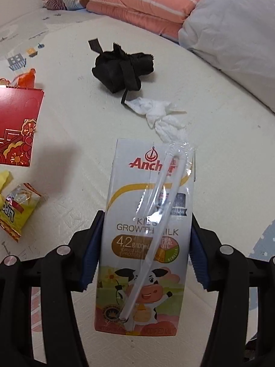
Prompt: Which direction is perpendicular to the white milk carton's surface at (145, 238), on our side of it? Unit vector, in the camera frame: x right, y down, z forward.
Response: [0.03, -0.24, -0.97]

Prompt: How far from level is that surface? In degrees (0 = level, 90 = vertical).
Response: 7 deg

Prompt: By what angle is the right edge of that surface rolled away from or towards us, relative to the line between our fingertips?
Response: 4 deg away

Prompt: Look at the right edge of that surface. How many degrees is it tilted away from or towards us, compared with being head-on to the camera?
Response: 4 deg away

